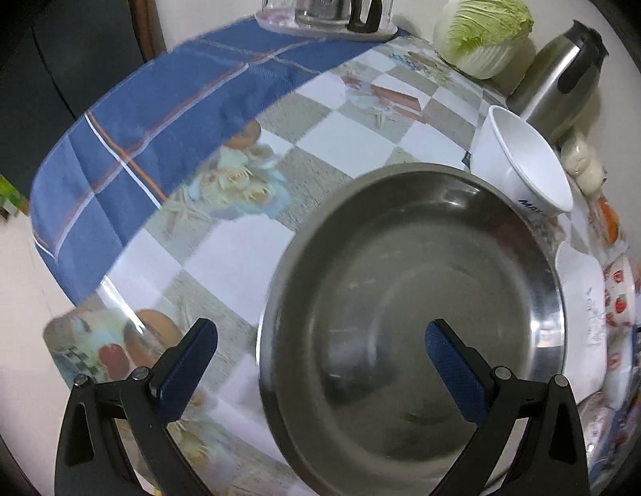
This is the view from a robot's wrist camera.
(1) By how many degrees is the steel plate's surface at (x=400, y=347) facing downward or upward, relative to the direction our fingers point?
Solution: Up by 36 degrees
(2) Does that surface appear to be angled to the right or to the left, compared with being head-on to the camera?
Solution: Right
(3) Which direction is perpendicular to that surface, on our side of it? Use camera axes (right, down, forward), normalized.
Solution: x=0.11, y=-0.35, z=-0.93
